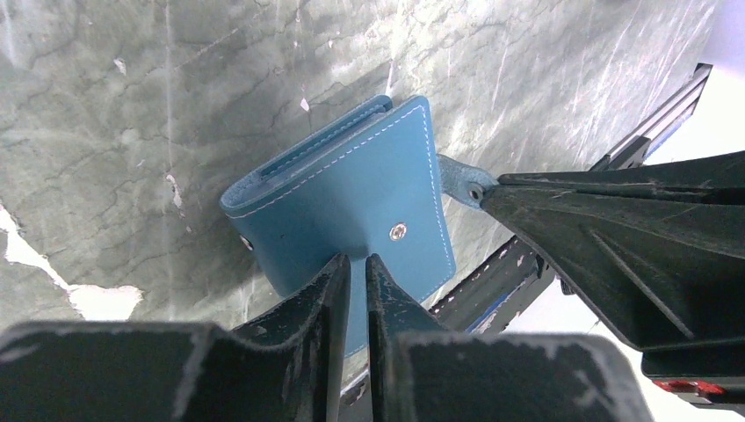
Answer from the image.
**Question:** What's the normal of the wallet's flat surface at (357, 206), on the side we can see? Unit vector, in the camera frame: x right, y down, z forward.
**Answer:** [0.58, 0.44, -0.68]

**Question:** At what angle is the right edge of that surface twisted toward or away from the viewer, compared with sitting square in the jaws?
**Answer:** Away from the viewer by 36 deg.

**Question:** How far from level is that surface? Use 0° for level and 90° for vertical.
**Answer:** 4 deg.

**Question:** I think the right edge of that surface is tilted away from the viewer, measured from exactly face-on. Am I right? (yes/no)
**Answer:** Yes.

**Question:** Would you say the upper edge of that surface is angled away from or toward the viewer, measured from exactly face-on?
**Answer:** Toward the viewer.

